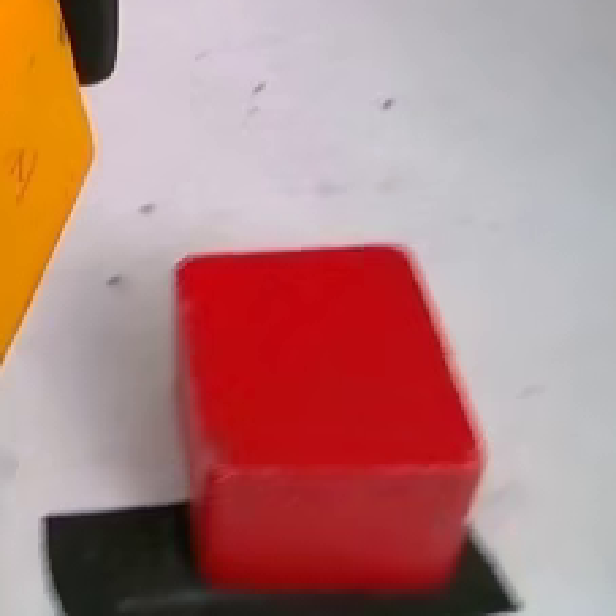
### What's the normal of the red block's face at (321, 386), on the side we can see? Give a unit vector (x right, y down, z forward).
(0.07, -0.58, -0.81)

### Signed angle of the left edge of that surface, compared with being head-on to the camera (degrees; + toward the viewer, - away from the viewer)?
6

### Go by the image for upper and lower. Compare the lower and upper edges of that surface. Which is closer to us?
lower

